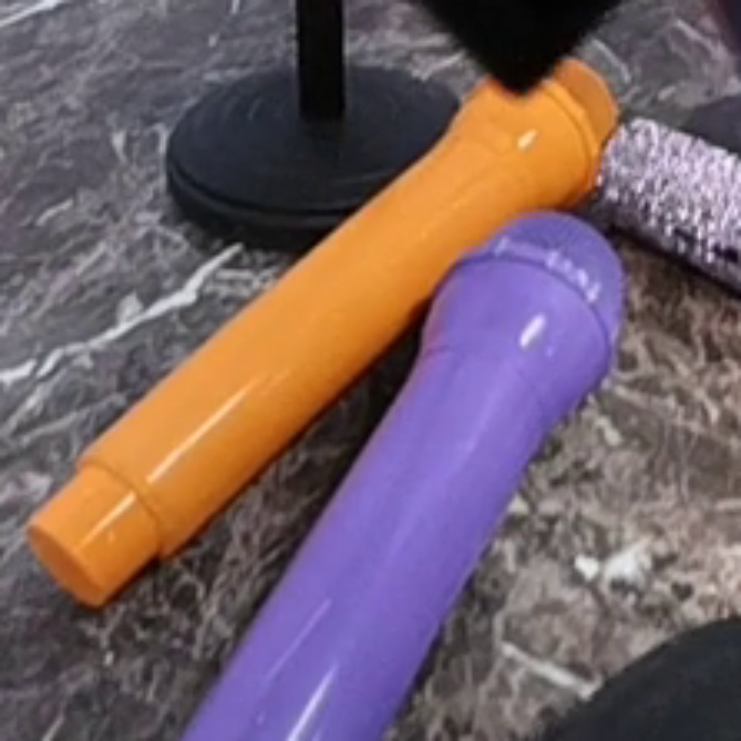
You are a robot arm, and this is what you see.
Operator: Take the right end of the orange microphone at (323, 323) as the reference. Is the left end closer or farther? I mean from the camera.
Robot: closer
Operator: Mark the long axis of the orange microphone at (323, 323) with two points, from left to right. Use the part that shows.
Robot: (54, 577) and (597, 74)
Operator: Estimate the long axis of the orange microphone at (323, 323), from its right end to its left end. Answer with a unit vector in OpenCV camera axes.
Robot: x=-0.59, y=0.59, z=-0.55
